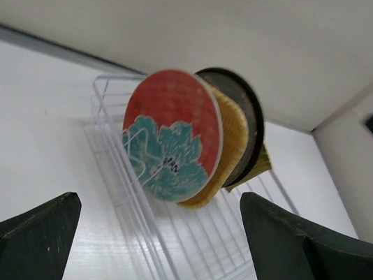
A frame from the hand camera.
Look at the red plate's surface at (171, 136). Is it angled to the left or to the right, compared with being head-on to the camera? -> To the left
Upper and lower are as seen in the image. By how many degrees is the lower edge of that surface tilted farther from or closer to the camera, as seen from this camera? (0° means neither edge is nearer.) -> Farther from the camera by 1 deg
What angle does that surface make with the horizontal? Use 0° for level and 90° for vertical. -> 78 deg
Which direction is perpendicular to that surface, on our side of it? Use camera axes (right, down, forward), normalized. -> (-0.60, 0.03, -0.80)
